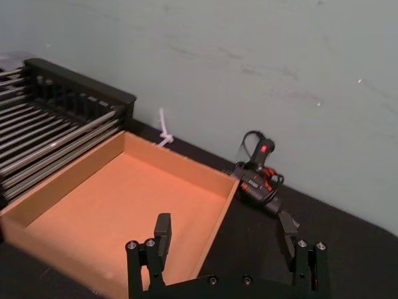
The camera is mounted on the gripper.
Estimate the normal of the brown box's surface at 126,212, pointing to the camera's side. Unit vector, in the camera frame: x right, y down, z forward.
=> x=0.20, y=-0.81, z=-0.56
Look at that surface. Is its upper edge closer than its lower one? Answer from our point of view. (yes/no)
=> no
